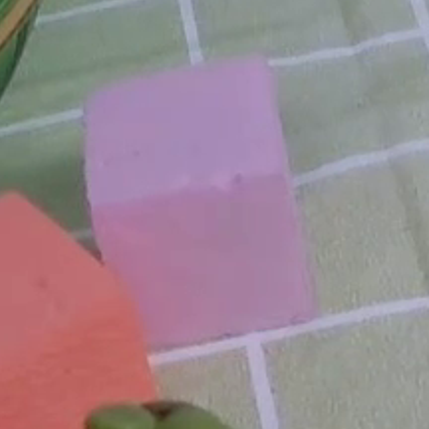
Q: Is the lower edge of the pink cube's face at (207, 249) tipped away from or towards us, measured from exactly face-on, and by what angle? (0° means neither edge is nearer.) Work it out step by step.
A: Normal (right, down, forward): x=0.11, y=0.62, z=-0.77
Result: away by 40°
